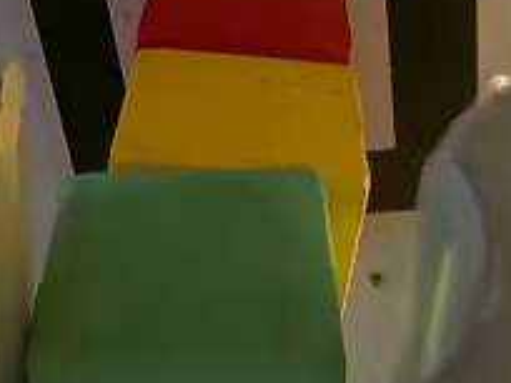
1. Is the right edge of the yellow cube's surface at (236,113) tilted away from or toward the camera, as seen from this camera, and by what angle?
away by 5°
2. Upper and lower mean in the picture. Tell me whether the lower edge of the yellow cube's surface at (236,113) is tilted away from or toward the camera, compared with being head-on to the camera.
toward
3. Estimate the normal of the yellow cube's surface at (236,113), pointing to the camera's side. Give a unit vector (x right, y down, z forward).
[0.08, -0.69, -0.72]
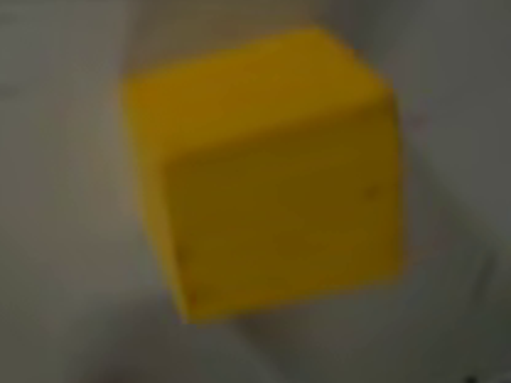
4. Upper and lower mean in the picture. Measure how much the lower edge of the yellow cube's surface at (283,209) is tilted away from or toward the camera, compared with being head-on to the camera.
away by 26°
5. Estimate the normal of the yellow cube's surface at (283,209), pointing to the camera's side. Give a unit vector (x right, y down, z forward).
[0.26, 0.41, -0.87]
